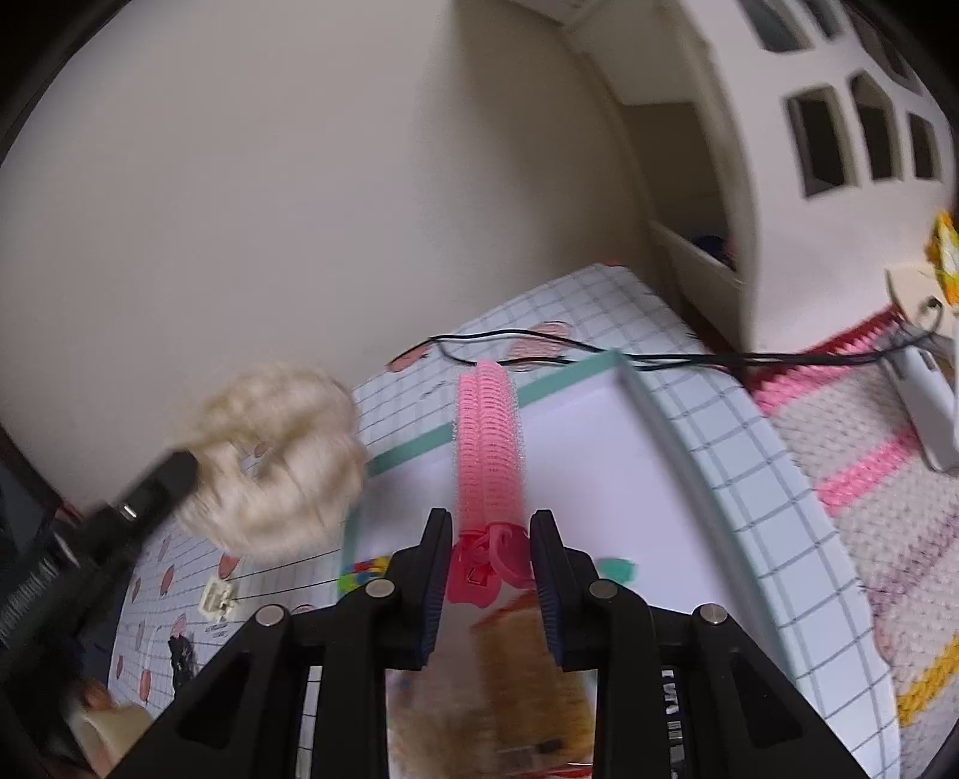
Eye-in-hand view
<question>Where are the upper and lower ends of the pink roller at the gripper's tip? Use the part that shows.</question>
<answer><488, 362> and <491, 606></answer>
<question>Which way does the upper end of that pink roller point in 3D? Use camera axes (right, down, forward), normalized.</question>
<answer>(0.01, -0.71, 0.70)</answer>
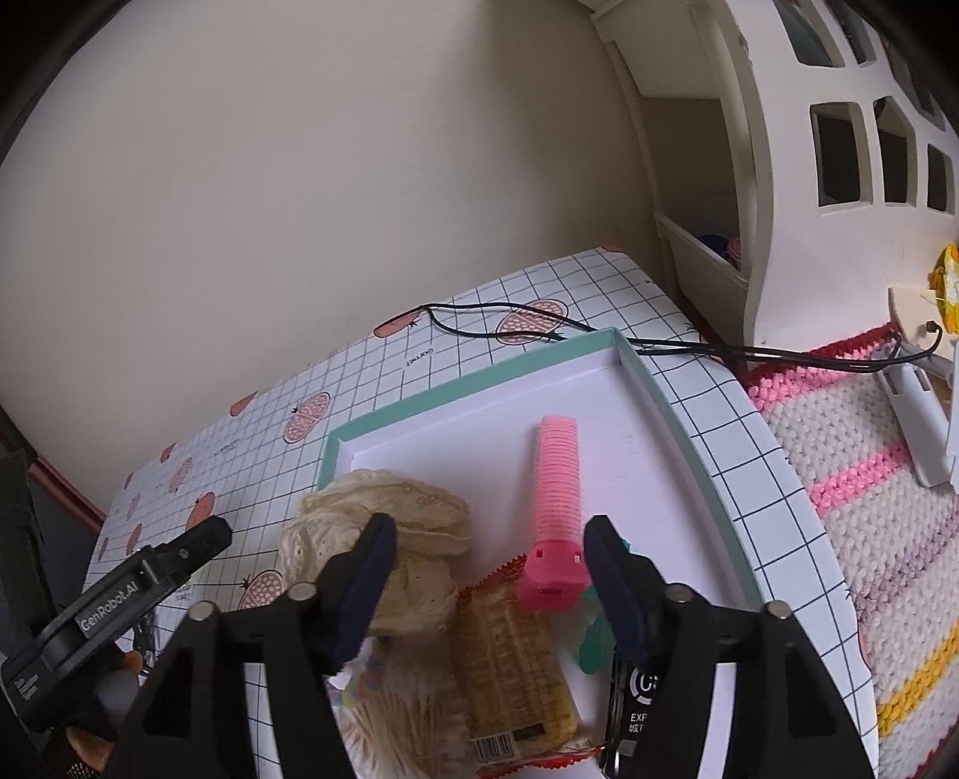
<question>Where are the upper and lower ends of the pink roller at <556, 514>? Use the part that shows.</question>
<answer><556, 416> and <552, 611></answer>
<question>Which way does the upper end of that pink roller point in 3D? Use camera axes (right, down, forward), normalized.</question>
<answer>(0.15, -0.59, 0.79)</answer>
